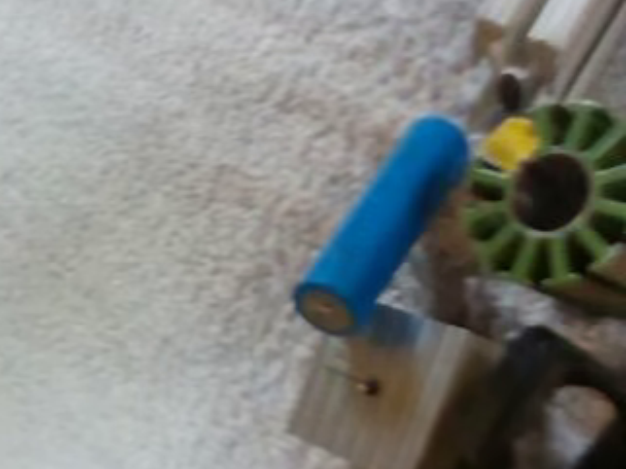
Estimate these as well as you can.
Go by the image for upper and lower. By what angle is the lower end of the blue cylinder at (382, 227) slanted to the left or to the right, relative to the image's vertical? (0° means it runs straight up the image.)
34° left
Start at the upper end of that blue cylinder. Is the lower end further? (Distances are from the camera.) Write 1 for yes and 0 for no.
0
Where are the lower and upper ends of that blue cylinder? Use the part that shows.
(315, 326) and (453, 121)
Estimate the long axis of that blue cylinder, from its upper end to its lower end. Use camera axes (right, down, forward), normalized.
[-0.49, 0.74, -0.45]
